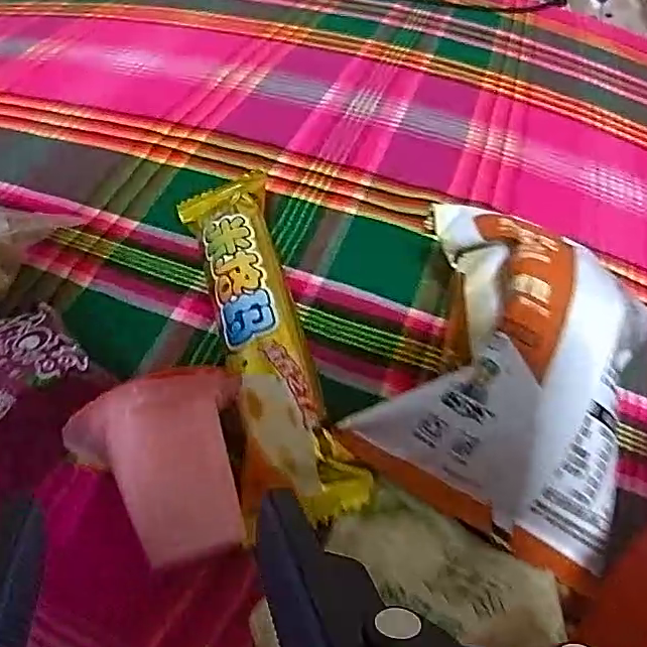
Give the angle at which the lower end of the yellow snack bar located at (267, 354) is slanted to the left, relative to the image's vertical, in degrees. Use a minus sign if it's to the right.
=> -15
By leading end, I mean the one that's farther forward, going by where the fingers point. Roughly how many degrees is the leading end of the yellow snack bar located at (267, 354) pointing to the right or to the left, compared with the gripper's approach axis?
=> 7° to the left
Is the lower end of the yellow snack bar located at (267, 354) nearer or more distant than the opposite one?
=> Nearer
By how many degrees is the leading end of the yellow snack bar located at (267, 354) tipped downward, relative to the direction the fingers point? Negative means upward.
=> -37
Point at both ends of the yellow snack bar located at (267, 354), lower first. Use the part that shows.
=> (309, 525) and (218, 185)
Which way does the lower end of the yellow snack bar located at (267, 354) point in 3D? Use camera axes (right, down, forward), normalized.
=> [0.27, 0.76, -0.59]
